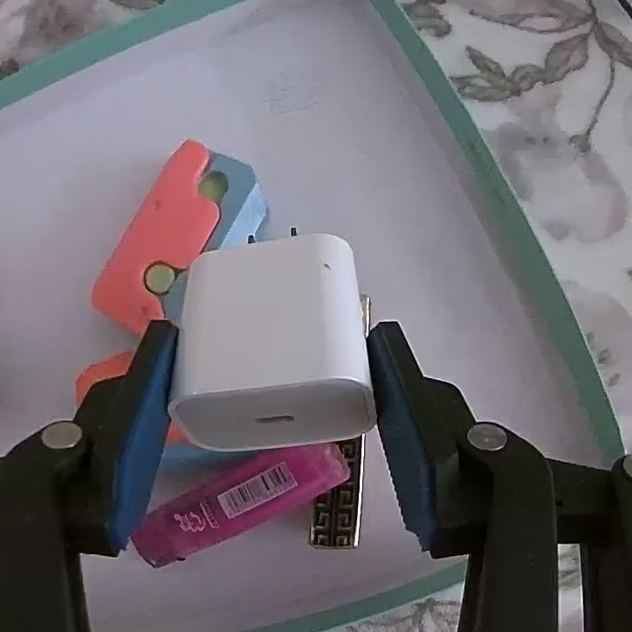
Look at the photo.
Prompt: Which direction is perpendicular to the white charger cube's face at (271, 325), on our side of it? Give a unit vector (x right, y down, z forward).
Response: [-0.06, -0.49, -0.87]

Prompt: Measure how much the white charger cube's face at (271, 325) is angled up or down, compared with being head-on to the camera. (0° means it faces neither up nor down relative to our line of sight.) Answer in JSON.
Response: {"direction": "up", "degrees": 28}

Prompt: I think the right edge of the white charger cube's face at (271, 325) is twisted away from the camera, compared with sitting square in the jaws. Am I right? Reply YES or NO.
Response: NO

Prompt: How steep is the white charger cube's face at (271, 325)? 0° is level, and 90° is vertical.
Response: 19°.

